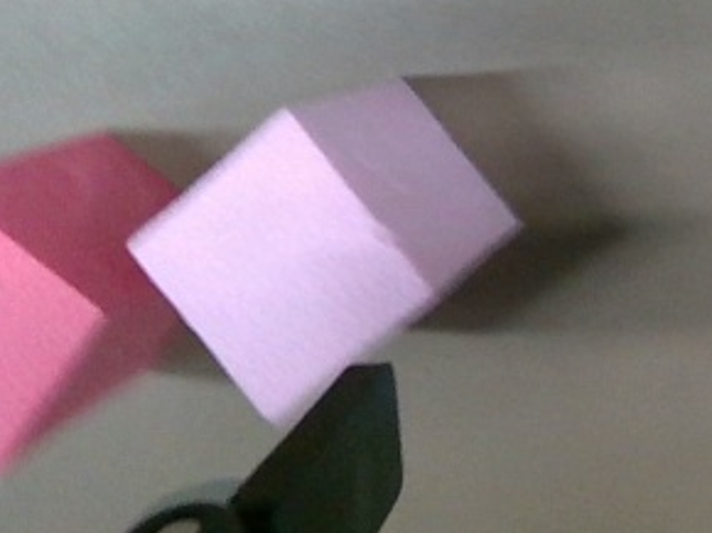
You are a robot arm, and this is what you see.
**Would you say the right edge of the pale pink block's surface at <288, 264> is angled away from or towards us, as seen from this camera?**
Towards

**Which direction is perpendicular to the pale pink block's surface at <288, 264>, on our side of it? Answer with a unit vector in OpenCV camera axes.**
(-0.46, 0.31, -0.83)

